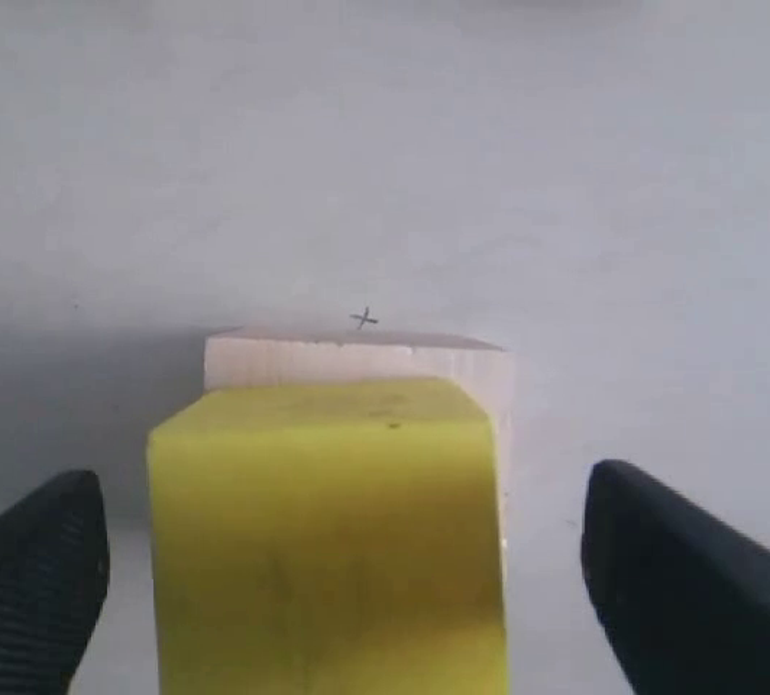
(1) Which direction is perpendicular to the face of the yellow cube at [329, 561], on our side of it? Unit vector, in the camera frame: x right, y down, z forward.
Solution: (0.07, 0.02, -1.00)
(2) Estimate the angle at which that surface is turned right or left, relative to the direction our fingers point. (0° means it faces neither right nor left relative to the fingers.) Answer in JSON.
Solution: {"direction": "left", "degrees": 1}
